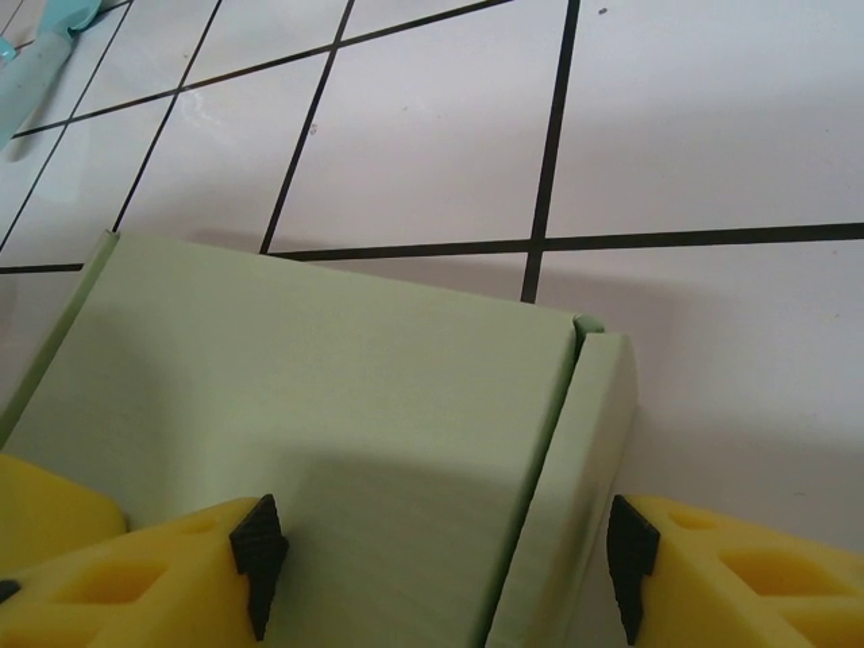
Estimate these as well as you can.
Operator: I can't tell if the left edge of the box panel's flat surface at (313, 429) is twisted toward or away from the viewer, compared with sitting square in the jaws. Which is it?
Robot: Away.
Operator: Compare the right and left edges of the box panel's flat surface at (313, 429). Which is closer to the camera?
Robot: Right.
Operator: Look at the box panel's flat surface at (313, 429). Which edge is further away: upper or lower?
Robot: Upper.
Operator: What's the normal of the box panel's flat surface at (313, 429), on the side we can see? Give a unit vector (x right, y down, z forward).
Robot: [-0.39, -0.38, -0.84]
